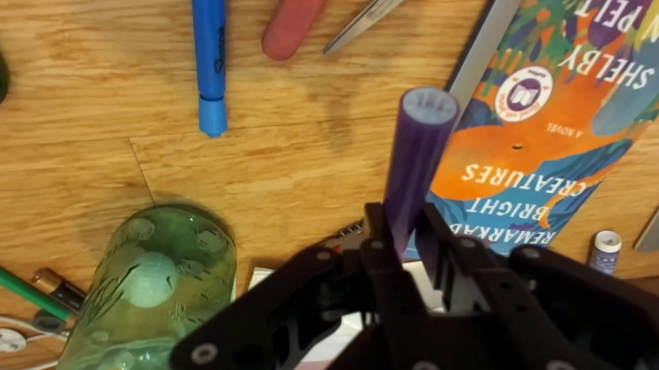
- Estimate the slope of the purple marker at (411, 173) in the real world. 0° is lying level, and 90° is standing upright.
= 12 degrees.
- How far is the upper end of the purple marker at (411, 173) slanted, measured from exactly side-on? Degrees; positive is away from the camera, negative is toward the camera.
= -49
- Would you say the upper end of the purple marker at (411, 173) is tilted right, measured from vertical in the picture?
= Yes.
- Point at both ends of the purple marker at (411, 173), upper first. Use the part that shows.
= (435, 88) and (389, 256)
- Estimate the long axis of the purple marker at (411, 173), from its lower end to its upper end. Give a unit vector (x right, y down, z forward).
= [0.02, -0.65, -0.76]
